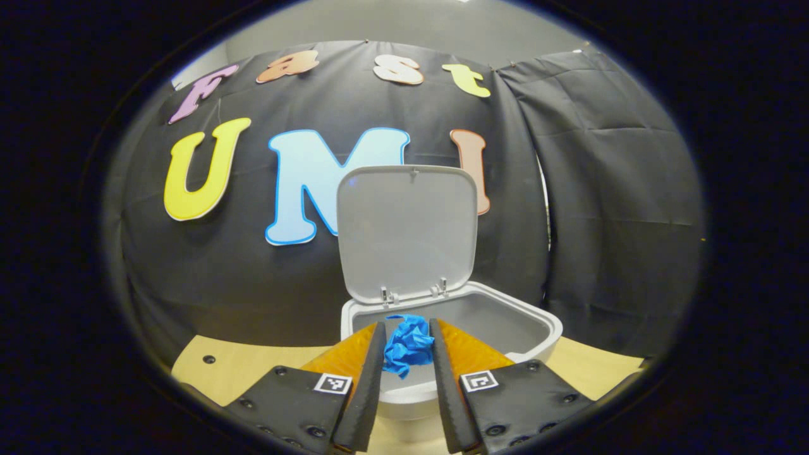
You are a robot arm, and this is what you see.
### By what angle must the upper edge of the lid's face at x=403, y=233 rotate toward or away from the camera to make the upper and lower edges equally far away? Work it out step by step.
Normal (right, down, forward): x=0.34, y=0.07, z=-0.94
Result: Turn it away from the camera by 6°

